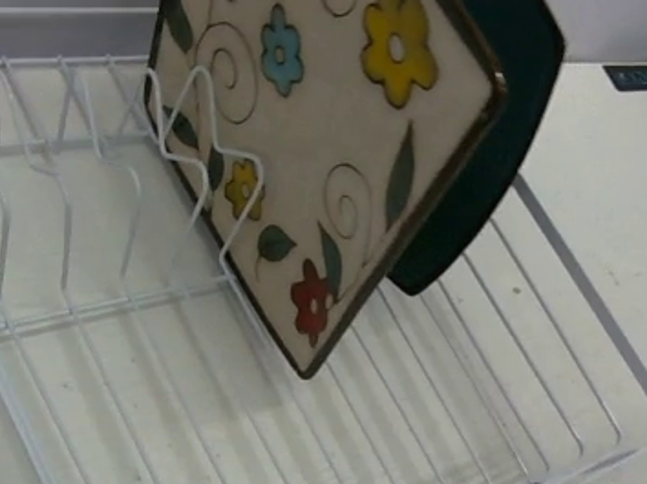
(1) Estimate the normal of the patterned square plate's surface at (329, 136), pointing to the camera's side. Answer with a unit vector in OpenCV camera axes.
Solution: x=-0.82, y=0.14, z=-0.56
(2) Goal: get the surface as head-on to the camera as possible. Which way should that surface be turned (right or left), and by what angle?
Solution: Turn it 55° right.
